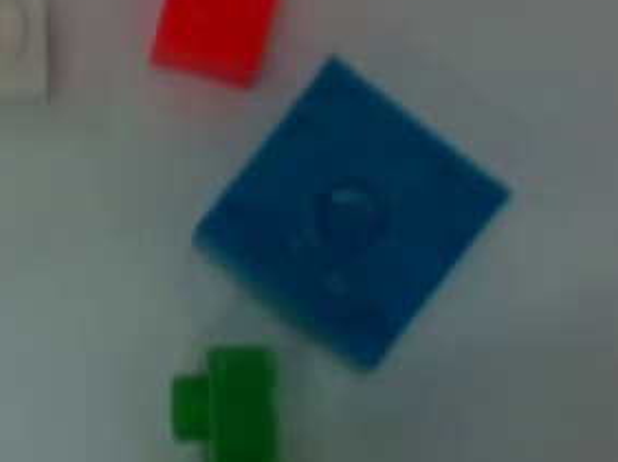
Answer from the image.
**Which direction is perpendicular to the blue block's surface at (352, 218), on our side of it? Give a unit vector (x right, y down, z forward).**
[0.20, -0.14, -0.97]

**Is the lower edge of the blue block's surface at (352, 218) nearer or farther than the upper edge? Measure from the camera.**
Nearer.

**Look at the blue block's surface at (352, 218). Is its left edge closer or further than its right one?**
Closer.

